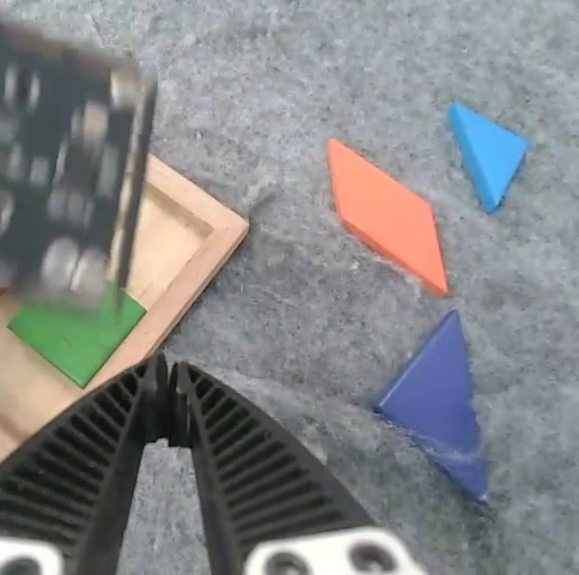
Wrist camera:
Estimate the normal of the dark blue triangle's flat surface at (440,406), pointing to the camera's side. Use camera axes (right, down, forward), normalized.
x=0.21, y=-0.30, z=-0.93
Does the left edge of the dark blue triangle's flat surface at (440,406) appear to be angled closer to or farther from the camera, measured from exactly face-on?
Closer to the camera
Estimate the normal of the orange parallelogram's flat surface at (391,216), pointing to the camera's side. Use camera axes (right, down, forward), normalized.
x=0.12, y=-0.24, z=-0.96
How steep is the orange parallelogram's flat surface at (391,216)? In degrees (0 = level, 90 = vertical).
3°
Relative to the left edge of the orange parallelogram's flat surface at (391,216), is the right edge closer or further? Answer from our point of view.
Further
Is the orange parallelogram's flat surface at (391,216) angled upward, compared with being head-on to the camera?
Yes
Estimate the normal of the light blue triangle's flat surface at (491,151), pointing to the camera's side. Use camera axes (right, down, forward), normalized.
x=0.19, y=-0.28, z=-0.94
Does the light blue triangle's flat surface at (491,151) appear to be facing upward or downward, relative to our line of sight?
Upward
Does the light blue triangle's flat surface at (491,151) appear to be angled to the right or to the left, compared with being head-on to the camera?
To the right
